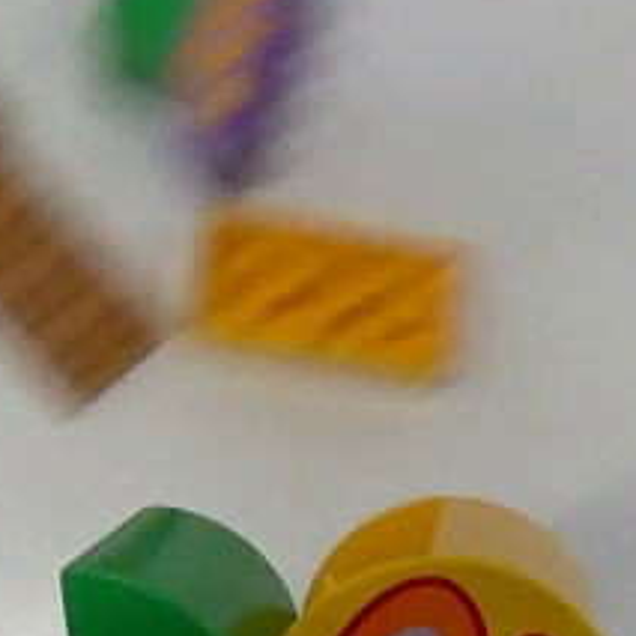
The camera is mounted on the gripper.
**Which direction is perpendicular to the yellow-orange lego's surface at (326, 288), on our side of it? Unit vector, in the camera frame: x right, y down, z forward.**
(0.09, -0.21, -0.97)

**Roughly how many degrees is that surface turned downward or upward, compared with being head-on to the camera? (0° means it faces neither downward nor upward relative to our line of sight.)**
Up by 14°.

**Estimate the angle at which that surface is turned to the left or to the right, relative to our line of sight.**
Right by 6°.

